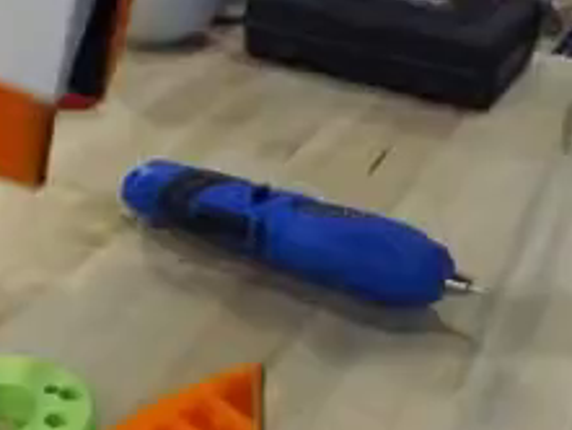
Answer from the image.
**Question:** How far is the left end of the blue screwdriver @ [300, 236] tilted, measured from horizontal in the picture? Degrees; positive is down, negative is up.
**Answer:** -18

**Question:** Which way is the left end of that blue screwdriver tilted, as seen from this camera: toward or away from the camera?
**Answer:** Away.

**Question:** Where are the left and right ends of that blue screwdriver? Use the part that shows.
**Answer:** [124, 180] and [477, 291]

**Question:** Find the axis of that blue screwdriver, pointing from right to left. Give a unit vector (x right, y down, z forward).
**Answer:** x=-0.86, y=-0.26, z=0.43

